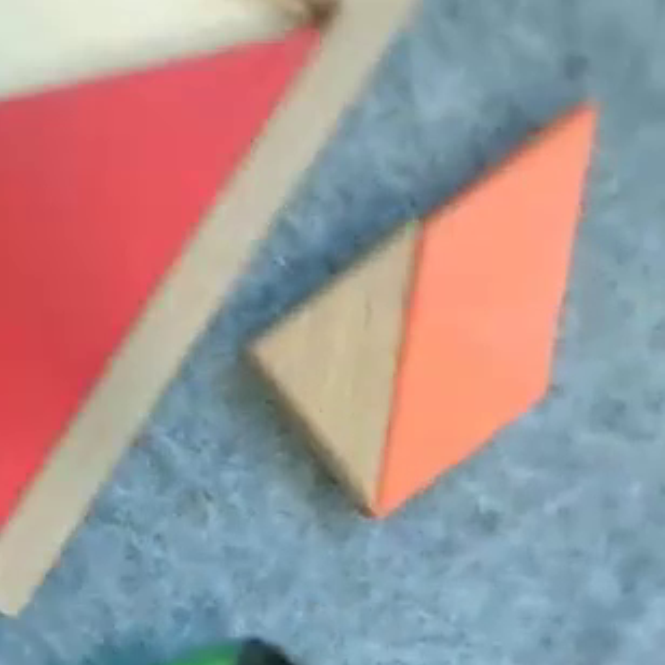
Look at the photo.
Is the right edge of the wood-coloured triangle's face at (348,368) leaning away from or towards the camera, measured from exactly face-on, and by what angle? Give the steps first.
Normal (right, down, forward): (0.31, -0.05, -0.95)
Result: 19° away
